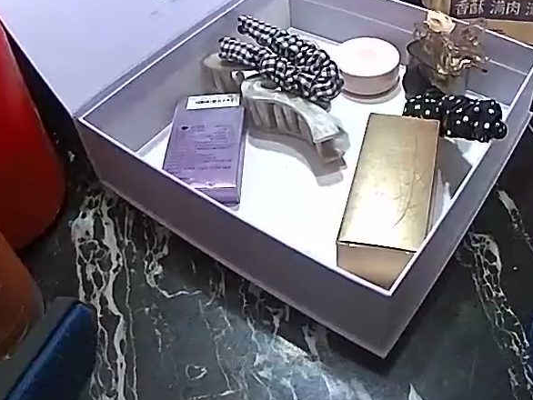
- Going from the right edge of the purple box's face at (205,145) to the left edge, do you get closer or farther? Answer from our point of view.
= farther
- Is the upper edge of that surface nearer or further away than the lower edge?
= further away
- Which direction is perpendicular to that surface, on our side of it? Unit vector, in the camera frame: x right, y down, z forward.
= x=-0.10, y=-0.64, z=-0.76
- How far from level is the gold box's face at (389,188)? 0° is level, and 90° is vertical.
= 2 deg
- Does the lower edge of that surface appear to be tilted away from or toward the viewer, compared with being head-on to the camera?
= toward
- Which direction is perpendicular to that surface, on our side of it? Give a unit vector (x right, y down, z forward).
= x=-0.09, y=-0.62, z=-0.78
